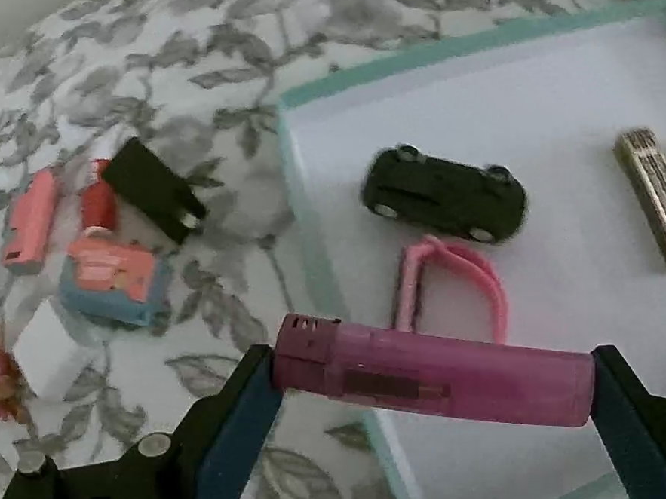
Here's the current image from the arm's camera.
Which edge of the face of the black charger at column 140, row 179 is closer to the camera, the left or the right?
The right edge.
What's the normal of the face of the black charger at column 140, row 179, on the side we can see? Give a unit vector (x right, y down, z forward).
x=-0.10, y=-0.36, z=-0.93
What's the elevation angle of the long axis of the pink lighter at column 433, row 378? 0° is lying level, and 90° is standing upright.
3 deg.
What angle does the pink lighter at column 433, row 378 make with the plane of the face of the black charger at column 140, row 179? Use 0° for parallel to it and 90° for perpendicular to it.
3 deg.
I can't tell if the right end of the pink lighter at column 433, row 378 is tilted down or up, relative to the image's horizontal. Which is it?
Down.
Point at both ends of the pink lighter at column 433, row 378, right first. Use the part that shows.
column 593, row 396 and column 274, row 347
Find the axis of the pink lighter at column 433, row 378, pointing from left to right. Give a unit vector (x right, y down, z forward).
x=0.96, y=0.16, z=-0.23
